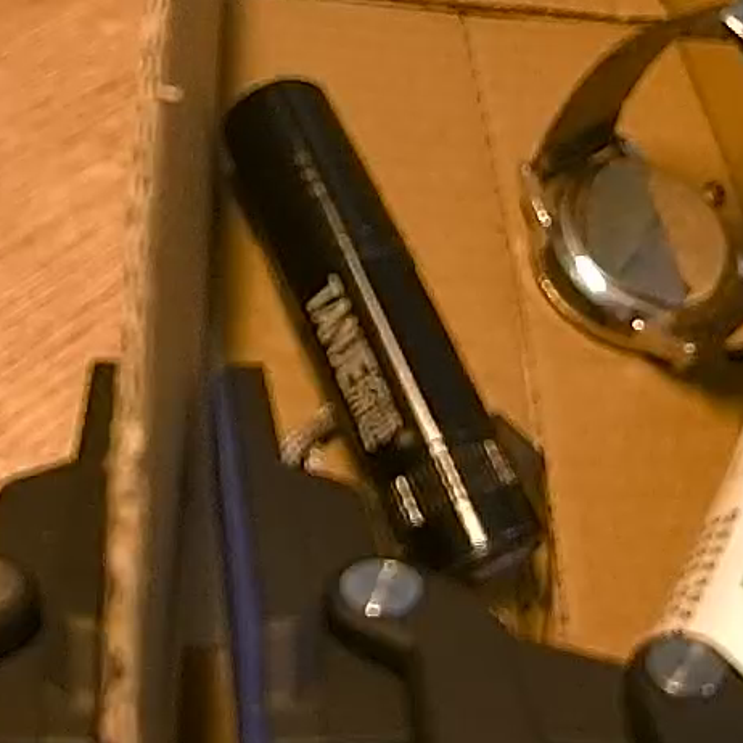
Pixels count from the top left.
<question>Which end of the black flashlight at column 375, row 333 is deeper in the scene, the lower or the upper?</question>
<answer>the upper end</answer>
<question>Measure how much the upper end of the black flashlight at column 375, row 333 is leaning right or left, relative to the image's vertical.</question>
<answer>25 degrees left</answer>
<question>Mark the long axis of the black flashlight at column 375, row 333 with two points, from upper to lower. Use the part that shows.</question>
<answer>column 256, row 88 and column 486, row 579</answer>
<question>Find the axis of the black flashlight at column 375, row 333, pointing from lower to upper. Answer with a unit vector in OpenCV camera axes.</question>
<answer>(-0.38, -0.83, 0.41)</answer>
